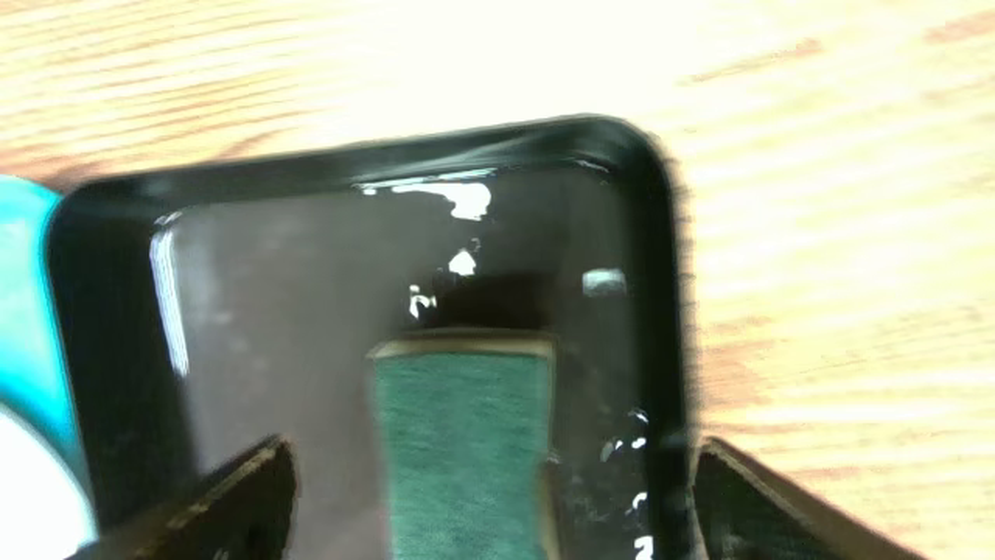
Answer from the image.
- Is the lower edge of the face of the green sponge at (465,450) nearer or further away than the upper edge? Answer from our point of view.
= Further away
